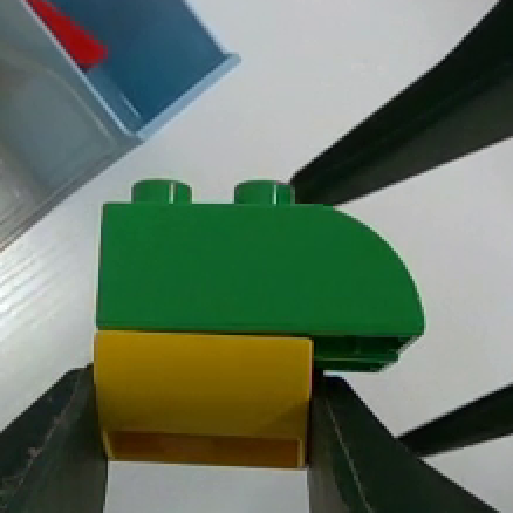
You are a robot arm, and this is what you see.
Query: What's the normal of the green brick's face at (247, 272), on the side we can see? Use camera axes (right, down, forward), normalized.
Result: (-0.04, -0.22, -0.98)
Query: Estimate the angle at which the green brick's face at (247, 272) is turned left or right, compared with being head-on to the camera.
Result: Left by 3°
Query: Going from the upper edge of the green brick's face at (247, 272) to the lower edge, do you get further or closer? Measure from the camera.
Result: Closer
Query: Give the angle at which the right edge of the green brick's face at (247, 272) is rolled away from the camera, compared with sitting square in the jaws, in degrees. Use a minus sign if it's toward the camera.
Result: -3
